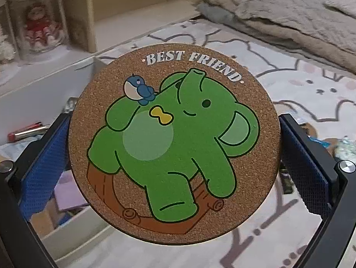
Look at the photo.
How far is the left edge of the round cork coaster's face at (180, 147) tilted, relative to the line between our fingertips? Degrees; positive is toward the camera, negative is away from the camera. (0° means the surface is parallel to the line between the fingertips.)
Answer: 0
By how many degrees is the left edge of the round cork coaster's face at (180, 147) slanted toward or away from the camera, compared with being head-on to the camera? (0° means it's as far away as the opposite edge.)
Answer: 1 deg toward
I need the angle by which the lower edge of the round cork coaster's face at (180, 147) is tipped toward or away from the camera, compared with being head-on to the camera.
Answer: 10 deg toward
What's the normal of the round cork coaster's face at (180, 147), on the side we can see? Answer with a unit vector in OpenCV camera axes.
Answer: [0.00, -0.22, -0.98]
